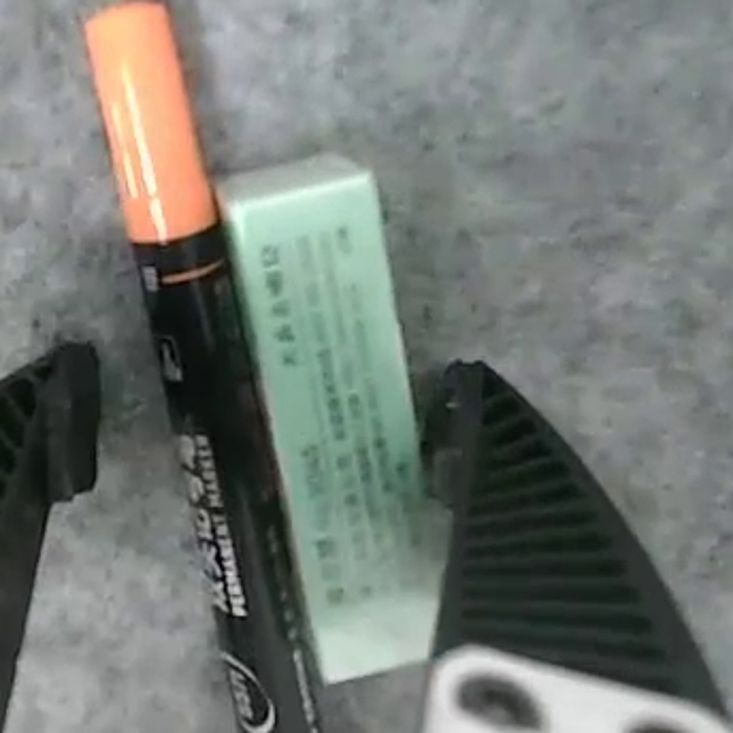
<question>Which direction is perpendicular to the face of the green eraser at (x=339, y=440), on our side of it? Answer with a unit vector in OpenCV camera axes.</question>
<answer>(0.26, 0.32, -0.91)</answer>
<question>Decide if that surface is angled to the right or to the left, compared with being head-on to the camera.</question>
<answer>Right</answer>
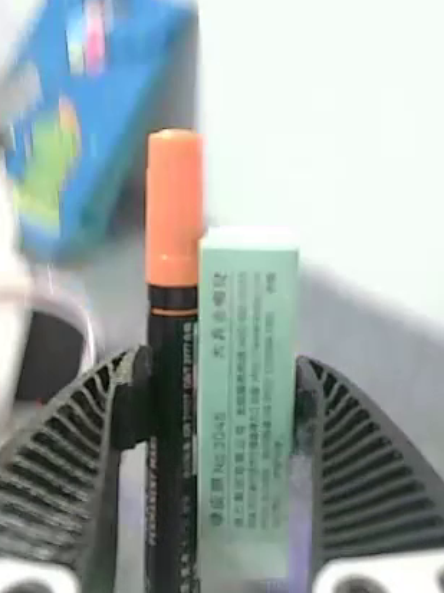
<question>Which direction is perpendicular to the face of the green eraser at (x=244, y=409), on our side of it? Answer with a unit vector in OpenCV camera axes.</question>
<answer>(-0.09, 0.30, -0.95)</answer>
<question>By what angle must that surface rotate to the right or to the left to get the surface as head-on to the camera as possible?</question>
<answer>Turn it 3° right</answer>
